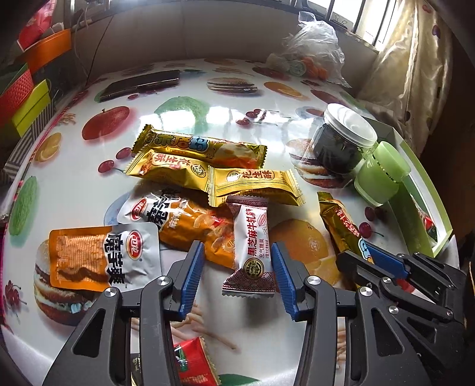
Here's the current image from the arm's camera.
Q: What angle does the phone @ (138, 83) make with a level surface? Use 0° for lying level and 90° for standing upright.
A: 1 degree
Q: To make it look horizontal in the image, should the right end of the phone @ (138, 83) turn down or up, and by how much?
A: turn it down by 13 degrees
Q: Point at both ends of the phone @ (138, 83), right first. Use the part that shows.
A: (180, 77) and (98, 95)
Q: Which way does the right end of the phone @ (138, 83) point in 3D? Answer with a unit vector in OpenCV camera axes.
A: x=0.96, y=-0.14, z=0.24
